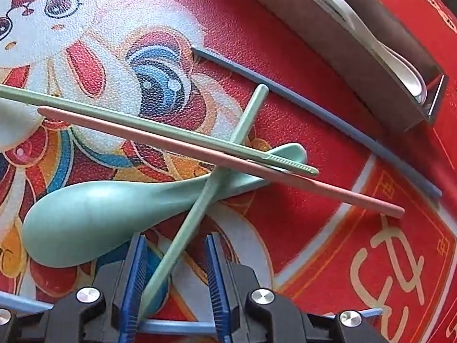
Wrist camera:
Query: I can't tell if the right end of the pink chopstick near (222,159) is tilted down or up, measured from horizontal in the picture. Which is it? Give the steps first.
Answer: Ends: right (403,215); left (37,109)
Result: Down
